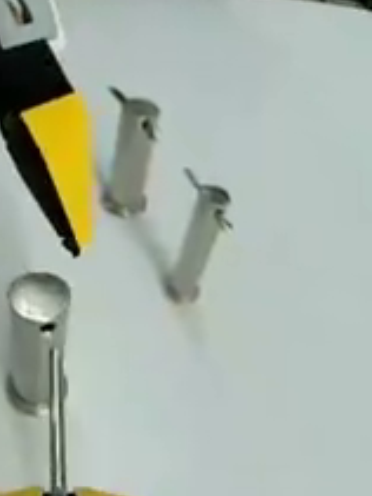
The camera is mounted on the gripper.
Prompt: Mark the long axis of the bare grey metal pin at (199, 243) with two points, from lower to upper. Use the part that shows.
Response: (176, 301) and (220, 184)

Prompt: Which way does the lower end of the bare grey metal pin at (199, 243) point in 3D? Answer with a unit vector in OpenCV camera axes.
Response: [-0.25, 0.68, 0.69]

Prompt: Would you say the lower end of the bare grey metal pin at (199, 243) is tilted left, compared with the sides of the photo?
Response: yes

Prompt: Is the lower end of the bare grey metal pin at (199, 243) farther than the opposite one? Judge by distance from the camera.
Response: yes

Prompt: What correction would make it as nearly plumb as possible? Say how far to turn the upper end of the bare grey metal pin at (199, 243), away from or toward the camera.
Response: 0 degrees

